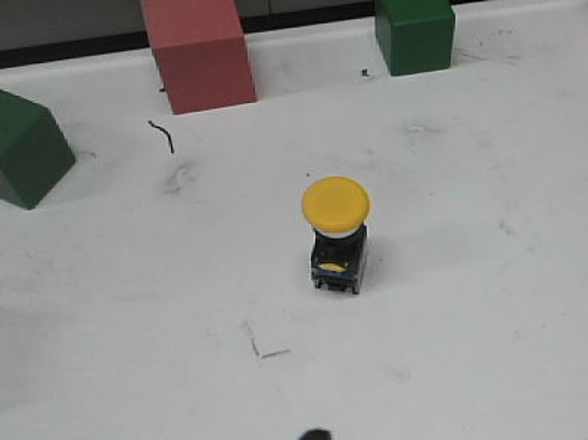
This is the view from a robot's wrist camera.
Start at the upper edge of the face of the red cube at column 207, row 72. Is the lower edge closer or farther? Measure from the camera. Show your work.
Normal (right, down, forward): x=0.21, y=0.80, z=-0.57
Result: Farther

